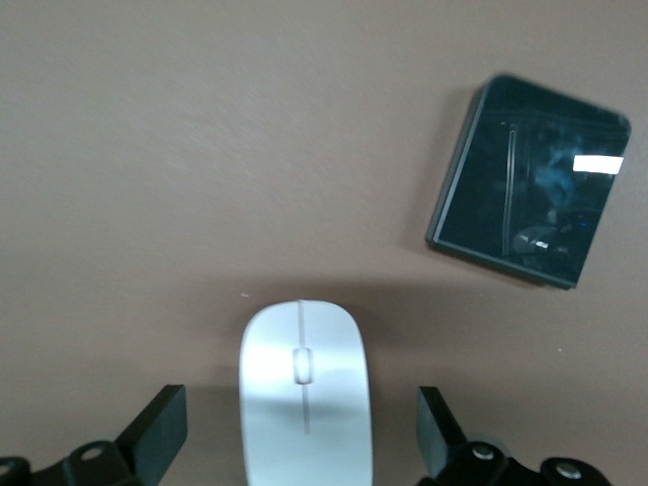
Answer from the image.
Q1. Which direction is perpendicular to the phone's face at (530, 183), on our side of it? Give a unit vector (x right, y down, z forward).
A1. [0.00, 0.09, -1.00]

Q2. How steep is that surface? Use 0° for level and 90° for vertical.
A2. 1°

